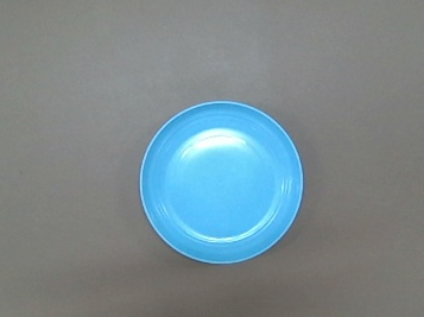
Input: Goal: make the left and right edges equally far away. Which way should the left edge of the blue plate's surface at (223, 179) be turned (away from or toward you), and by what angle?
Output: Turn it away from me by 5°
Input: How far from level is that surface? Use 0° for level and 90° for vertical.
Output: 1°
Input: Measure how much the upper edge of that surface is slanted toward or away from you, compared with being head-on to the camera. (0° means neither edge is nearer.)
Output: Toward me by 4°
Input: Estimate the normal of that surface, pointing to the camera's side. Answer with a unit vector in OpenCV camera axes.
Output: x=0.06, y=0.02, z=-1.00
